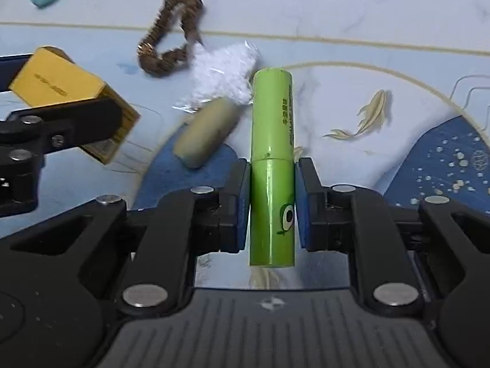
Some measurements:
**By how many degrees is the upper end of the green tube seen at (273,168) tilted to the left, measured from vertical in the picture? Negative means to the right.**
-1

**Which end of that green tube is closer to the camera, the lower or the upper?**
The lower end.

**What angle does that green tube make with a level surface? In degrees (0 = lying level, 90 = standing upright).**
2 deg.

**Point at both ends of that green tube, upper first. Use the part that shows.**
(274,68) and (272,266)

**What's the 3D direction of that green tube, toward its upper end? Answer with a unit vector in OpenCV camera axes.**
[0.04, -0.95, 0.31]

